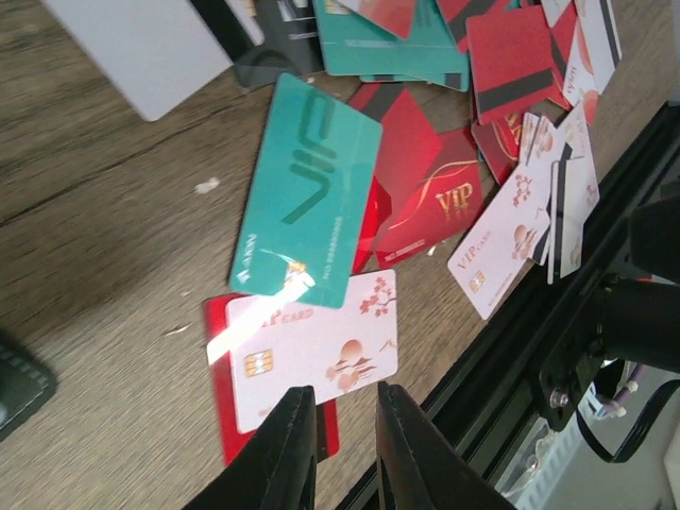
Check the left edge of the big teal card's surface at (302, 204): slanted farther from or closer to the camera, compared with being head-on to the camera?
closer to the camera
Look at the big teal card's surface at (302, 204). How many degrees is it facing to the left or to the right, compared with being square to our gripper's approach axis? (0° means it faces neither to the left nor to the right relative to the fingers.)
38 degrees to the right
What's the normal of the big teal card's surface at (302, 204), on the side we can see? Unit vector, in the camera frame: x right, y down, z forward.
(0.59, 0.09, -0.81)
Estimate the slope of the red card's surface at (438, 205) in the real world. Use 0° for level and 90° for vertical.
0 degrees
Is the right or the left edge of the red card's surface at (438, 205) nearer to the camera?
the left edge
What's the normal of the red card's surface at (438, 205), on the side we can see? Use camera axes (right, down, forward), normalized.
(0.59, 0.09, -0.80)
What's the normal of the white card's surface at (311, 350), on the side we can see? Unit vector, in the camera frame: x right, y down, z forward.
(0.59, 0.09, -0.80)
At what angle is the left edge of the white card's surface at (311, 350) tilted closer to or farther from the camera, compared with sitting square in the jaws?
37 degrees closer to the camera
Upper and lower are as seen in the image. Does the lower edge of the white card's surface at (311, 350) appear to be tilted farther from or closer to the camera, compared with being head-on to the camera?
farther from the camera
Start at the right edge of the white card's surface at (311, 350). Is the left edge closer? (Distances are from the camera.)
yes
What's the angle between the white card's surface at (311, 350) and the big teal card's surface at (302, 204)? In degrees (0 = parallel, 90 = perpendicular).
0 degrees
